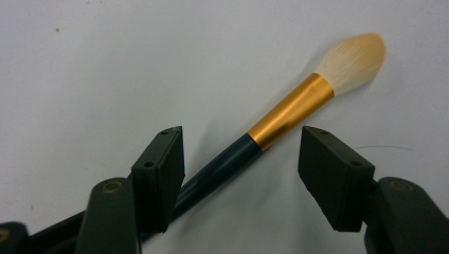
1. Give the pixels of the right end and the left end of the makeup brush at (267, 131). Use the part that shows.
(381, 38) and (168, 211)
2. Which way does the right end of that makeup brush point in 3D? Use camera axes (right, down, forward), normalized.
(0.77, -0.63, -0.06)
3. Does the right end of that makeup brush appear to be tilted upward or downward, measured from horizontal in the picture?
Up
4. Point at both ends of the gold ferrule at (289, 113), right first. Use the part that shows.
(326, 80) and (256, 142)
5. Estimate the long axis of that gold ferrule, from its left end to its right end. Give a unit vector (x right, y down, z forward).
(0.75, -0.66, -0.03)
